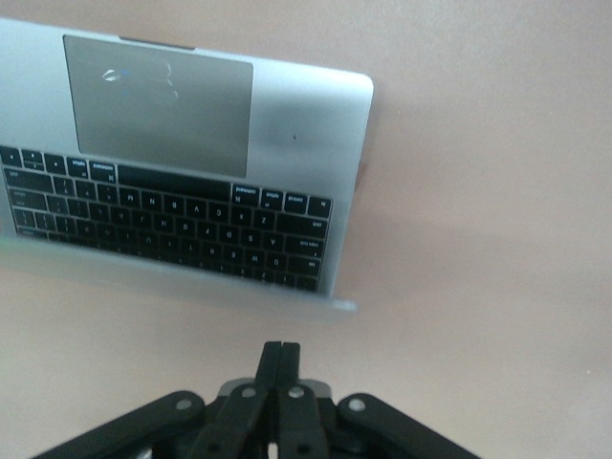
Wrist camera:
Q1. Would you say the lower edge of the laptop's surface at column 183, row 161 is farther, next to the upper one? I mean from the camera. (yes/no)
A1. yes

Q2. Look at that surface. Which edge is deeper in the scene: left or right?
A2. the left edge

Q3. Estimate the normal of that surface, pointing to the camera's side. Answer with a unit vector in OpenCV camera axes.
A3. [-0.09, 0.42, -0.90]

